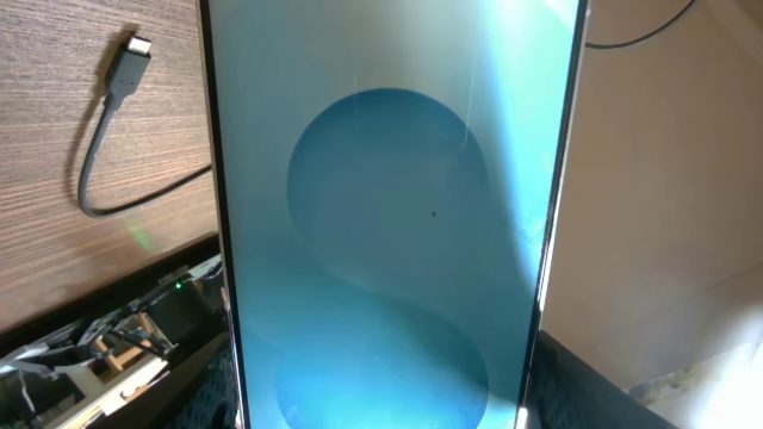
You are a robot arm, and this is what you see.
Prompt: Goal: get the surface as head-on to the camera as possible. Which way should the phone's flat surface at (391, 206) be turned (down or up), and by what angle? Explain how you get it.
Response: Normal (right, down, forward): (-0.02, 0.29, -0.96)
Result: turn it 16° up

